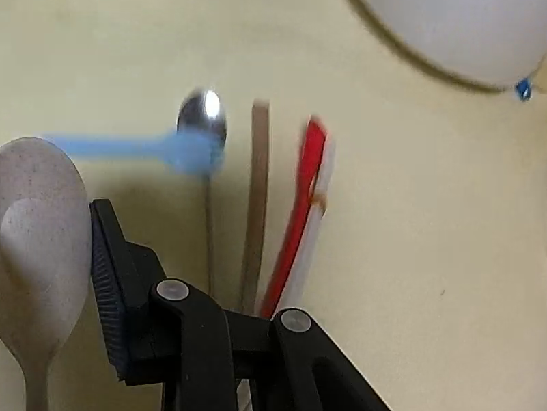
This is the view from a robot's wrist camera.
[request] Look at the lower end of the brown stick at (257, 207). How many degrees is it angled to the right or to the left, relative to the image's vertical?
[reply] To the left by 4°
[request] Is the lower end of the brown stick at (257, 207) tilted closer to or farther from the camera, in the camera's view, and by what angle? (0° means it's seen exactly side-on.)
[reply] Closer to the camera by 32°
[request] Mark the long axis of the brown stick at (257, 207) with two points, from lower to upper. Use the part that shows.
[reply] (244, 313) and (260, 100)
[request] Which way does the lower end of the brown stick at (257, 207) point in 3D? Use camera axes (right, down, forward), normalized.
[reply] [-0.02, 0.86, -0.51]
